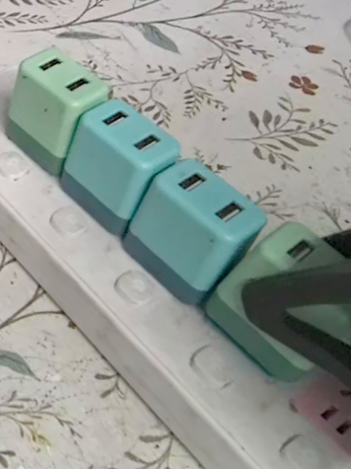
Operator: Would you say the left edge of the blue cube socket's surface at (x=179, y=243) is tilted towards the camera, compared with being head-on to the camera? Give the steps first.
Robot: Normal (right, down, forward): x=-0.60, y=0.43, z=-0.68
Result: no
